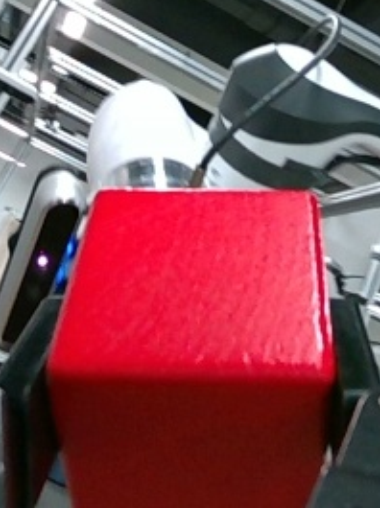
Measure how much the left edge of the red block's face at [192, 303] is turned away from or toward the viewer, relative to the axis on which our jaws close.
4 degrees toward
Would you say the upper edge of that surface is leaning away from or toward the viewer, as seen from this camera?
away
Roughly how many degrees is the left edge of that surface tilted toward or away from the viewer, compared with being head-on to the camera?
0 degrees
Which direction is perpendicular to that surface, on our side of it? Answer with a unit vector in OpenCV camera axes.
x=0.00, y=-0.70, z=-0.72
